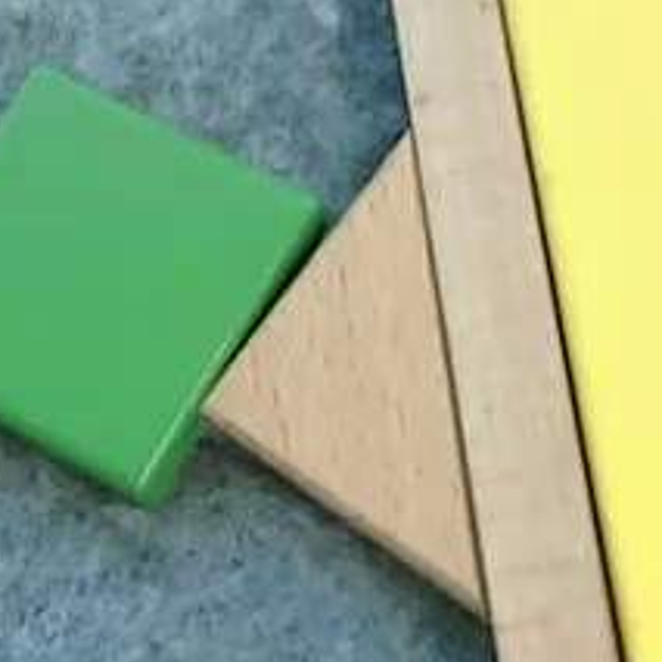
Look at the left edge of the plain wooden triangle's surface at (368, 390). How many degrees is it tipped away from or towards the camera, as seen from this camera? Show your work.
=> Normal (right, down, forward): (-0.08, -0.30, -0.95)
Result: 3° away
